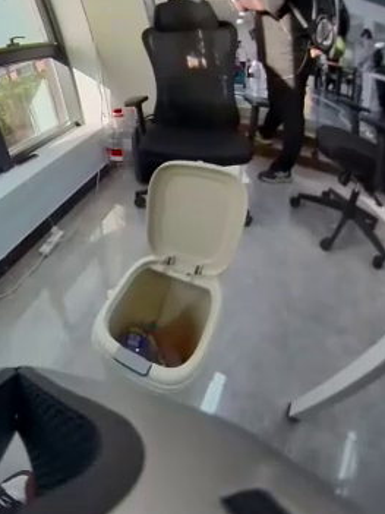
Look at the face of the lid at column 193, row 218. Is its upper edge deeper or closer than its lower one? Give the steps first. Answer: Normal (right, down, forward): (-0.20, 0.59, -0.78)
Result: closer
